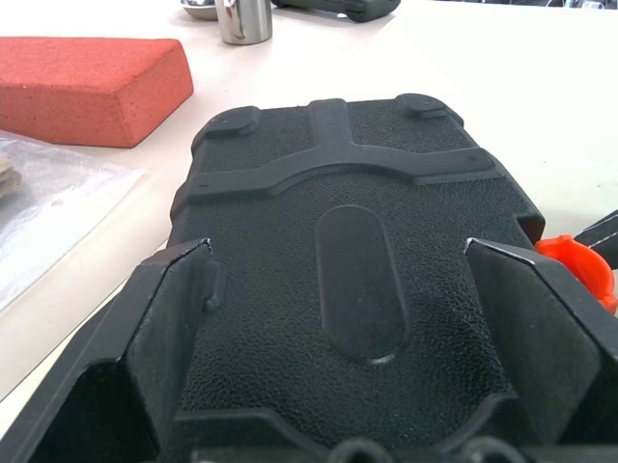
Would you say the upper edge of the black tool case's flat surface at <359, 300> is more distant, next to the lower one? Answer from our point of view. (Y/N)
Y
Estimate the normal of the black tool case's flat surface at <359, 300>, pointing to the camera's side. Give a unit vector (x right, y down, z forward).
x=-0.08, y=-0.73, z=-0.68
